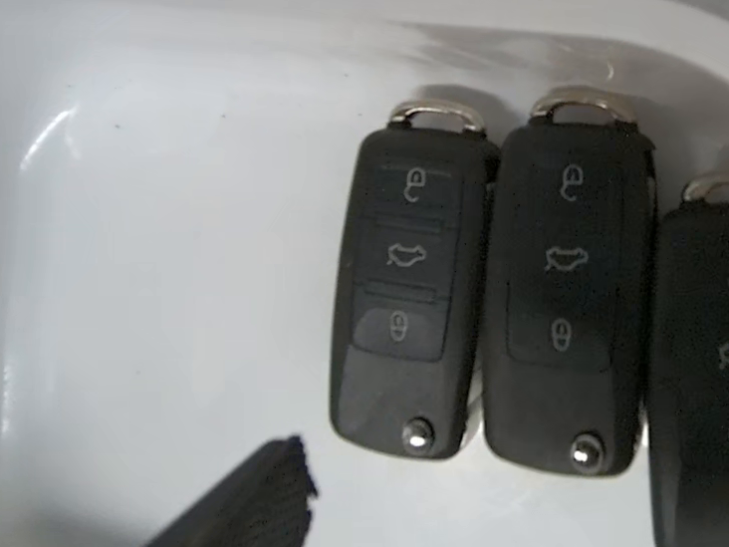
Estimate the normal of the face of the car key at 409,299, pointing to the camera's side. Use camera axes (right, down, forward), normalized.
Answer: [-0.54, 0.14, -0.83]
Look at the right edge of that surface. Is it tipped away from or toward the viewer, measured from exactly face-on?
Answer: toward
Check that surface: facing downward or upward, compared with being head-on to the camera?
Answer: down
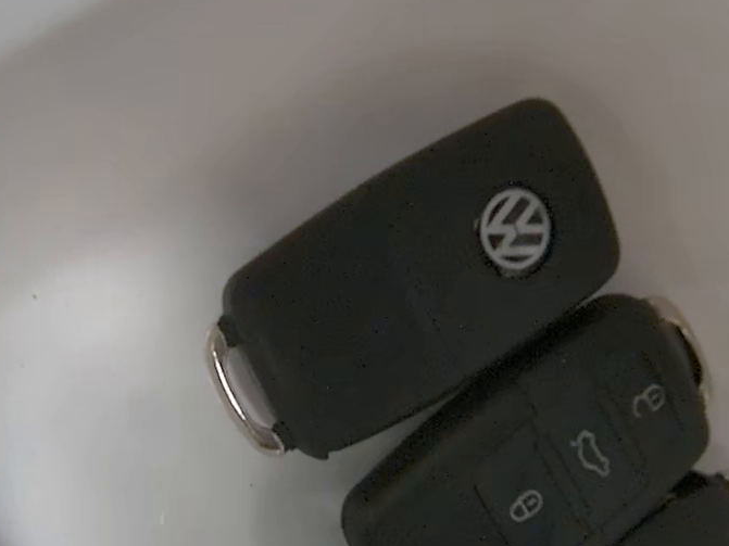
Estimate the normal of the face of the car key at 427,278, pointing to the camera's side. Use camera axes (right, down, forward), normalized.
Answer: [0.27, -0.05, -0.96]
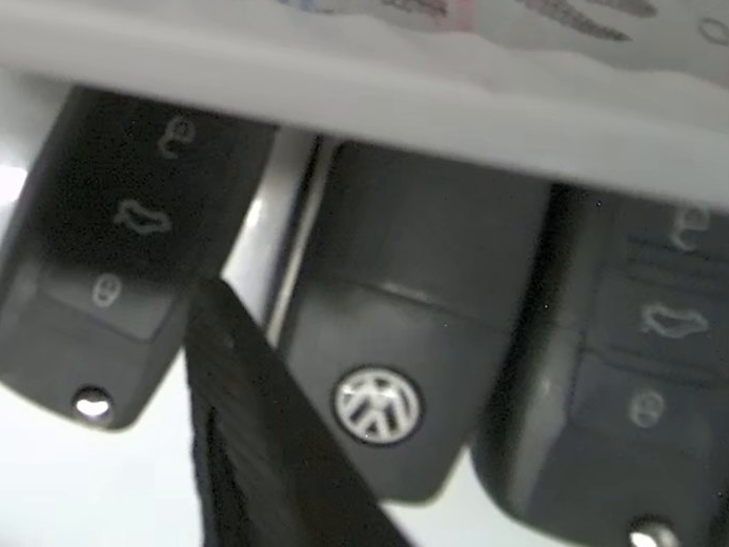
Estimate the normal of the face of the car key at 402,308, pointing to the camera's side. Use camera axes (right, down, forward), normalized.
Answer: [0.25, 0.50, -0.83]
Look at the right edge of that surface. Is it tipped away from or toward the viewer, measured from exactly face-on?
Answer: away
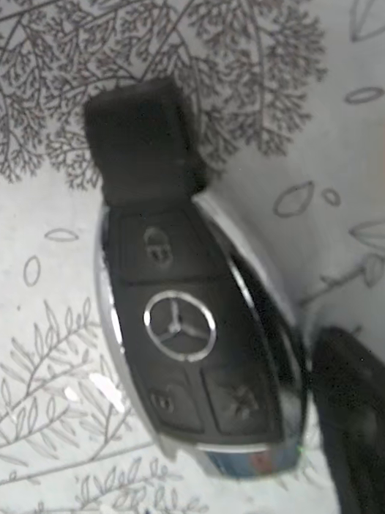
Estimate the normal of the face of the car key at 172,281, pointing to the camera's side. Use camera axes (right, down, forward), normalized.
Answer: [-0.14, 0.42, -0.90]
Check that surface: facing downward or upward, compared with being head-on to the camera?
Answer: down
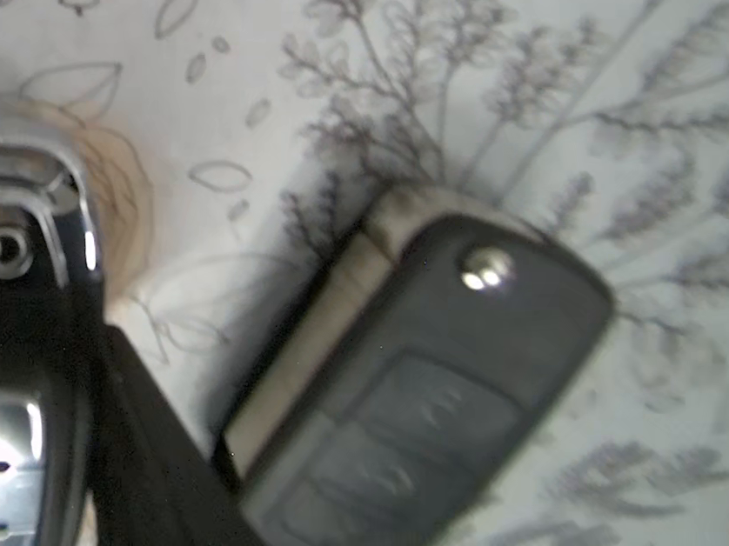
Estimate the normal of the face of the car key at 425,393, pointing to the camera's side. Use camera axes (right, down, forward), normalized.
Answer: [0.45, 0.53, -0.72]
